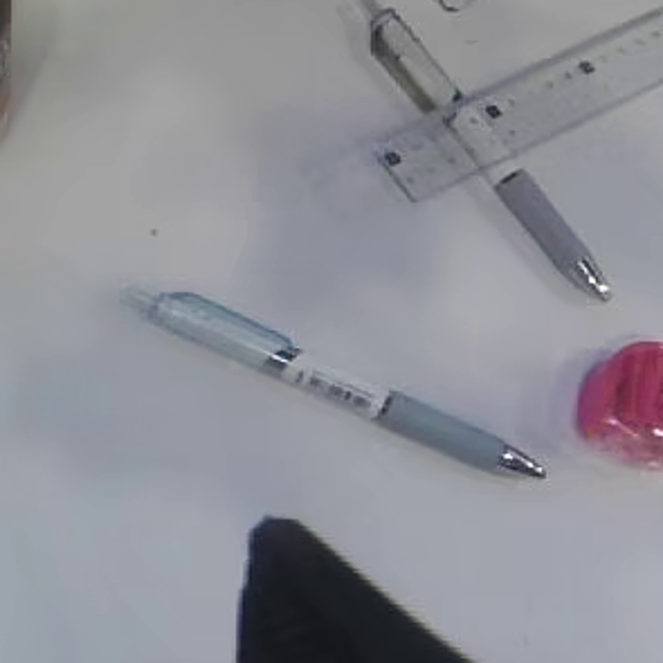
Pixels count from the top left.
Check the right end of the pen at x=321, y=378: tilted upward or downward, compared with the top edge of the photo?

down

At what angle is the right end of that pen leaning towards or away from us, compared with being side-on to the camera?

6 degrees away

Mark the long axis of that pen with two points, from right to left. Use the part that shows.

x=542, y=480 and x=127, y=287

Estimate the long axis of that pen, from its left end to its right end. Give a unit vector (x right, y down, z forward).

x=0.90, y=0.43, z=0.10

